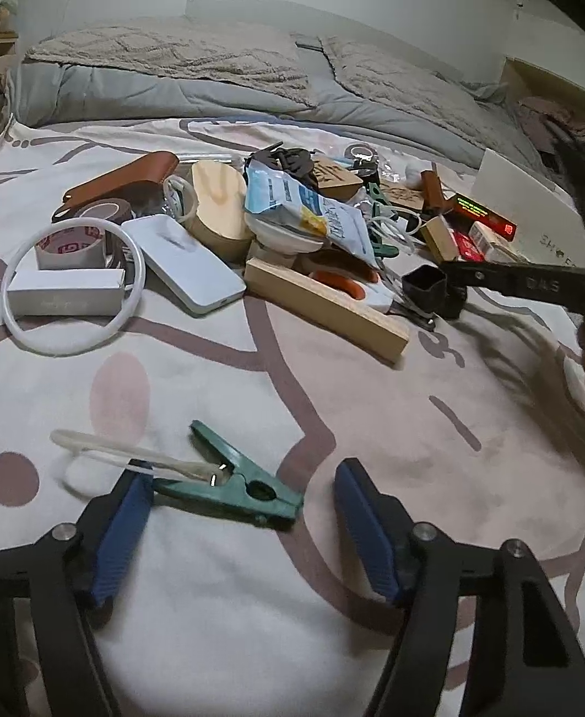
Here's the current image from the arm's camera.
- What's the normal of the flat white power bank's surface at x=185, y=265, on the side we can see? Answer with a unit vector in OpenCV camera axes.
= x=0.45, y=-0.57, z=-0.69
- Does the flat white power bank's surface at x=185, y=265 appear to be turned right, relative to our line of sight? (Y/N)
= Y
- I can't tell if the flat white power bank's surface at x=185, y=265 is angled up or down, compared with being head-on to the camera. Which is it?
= Up.
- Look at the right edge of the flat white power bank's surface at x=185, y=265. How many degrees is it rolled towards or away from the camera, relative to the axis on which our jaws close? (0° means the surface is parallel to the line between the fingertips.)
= 19 degrees away from the camera.
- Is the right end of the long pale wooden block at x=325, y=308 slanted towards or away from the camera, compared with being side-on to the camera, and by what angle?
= 7 degrees towards the camera.
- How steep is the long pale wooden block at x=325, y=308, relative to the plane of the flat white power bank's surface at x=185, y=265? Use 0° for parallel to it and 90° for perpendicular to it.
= 13 degrees.
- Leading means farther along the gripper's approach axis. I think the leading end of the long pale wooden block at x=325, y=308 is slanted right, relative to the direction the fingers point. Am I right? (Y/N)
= N
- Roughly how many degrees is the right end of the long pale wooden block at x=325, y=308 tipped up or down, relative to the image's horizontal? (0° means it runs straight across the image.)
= 27 degrees down.
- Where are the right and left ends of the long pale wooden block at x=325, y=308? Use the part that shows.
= x=404, y=350 and x=243, y=270
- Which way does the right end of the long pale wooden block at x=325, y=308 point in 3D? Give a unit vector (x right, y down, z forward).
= x=0.88, y=0.46, z=-0.14
